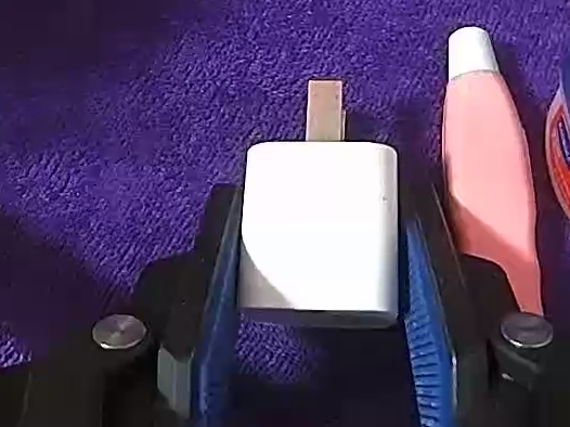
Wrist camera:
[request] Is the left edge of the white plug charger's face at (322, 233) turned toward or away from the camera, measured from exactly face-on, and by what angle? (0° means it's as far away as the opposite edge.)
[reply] Away by 4°.
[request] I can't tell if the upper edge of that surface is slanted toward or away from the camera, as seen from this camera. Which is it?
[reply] Away.
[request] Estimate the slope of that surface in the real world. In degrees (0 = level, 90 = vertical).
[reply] 1°.
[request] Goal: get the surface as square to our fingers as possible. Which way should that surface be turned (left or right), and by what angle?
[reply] Turn it right by 6°.
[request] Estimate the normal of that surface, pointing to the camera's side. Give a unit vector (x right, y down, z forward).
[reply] [-0.13, -0.20, -0.97]
